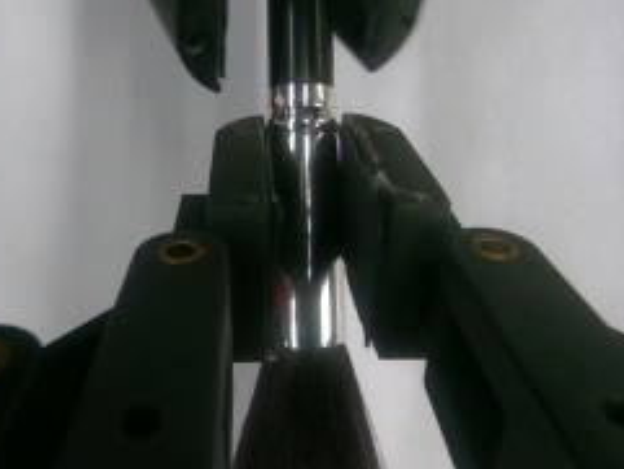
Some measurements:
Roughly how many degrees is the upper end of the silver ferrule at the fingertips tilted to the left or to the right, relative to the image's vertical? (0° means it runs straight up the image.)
0 degrees
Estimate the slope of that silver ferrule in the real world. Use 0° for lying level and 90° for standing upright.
5 degrees
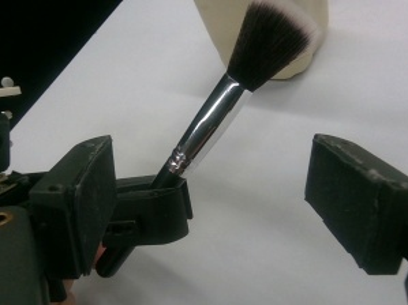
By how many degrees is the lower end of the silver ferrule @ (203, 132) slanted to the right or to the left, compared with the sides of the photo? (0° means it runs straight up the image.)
left by 36 degrees
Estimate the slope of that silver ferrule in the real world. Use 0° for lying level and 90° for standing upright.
22 degrees
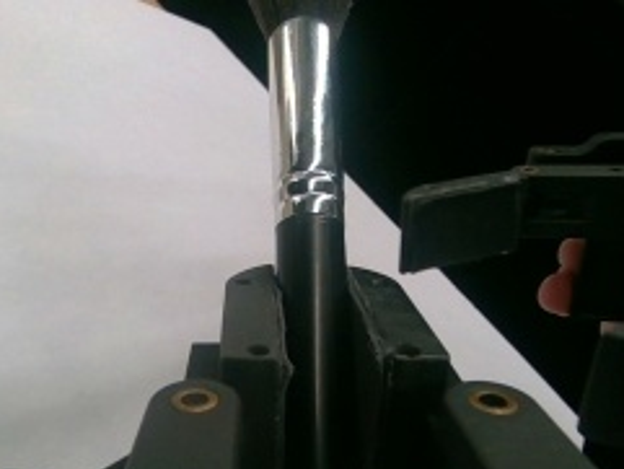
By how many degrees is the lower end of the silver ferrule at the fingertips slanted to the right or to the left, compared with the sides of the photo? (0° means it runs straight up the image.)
right by 4 degrees
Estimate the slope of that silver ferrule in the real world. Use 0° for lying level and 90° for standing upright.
25 degrees
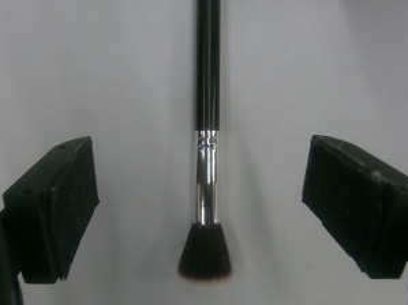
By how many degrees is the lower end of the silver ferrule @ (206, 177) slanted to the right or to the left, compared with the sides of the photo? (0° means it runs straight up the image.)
left by 1 degree
